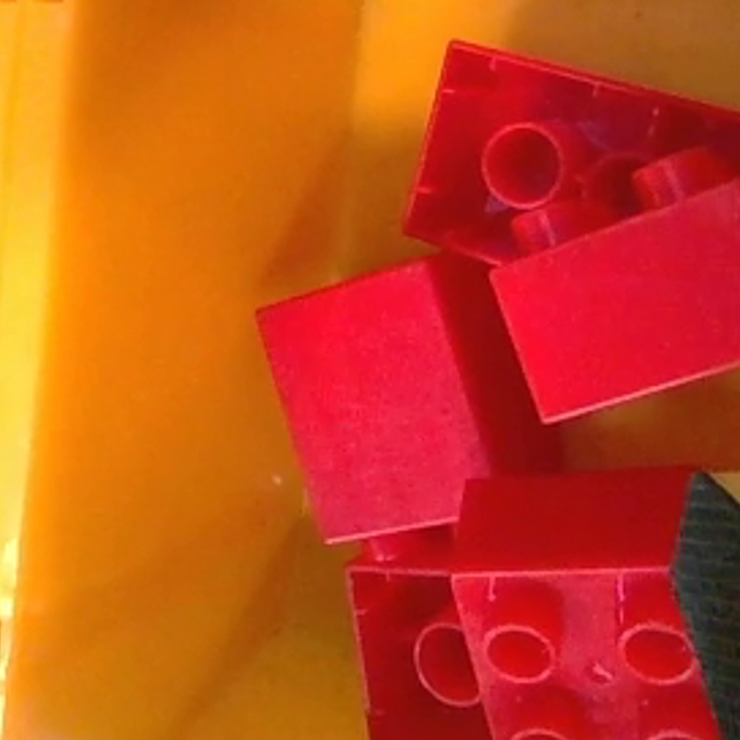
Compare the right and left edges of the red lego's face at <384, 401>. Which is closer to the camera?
The right edge
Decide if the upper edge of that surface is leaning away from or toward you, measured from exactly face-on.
Toward me
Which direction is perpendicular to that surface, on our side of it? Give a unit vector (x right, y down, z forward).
x=-0.40, y=0.20, z=-0.90
